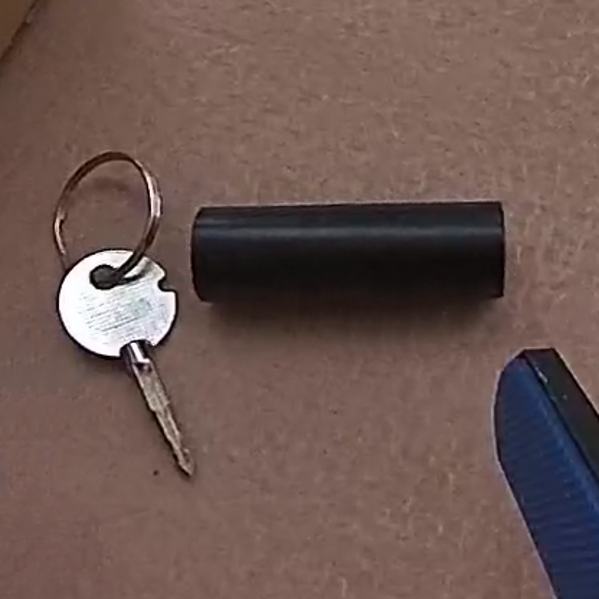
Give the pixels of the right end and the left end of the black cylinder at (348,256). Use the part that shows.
(507,247) and (189,262)
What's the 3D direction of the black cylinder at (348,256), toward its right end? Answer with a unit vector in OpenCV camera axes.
(0.99, -0.03, -0.15)
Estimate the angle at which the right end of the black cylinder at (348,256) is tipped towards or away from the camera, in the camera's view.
6 degrees towards
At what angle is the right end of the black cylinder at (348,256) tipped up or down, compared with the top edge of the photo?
3 degrees up
